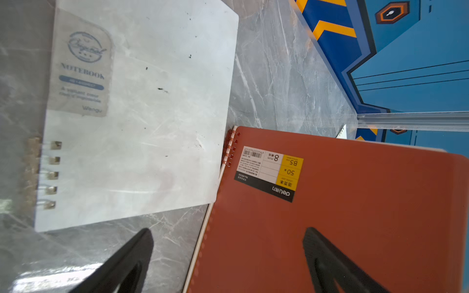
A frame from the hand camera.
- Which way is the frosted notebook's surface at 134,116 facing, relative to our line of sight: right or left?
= Right
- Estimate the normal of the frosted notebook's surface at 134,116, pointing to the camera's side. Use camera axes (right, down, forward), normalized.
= [0.66, 0.11, -0.74]
